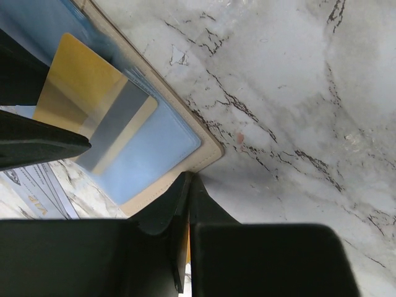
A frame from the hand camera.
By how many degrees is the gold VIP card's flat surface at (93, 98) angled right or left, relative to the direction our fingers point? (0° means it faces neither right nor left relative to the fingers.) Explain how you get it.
Normal (right, down, forward): [-0.10, 0.61, -0.78]
Fingers: [0.00, -0.76, 0.65]
Result: Left by 6 deg
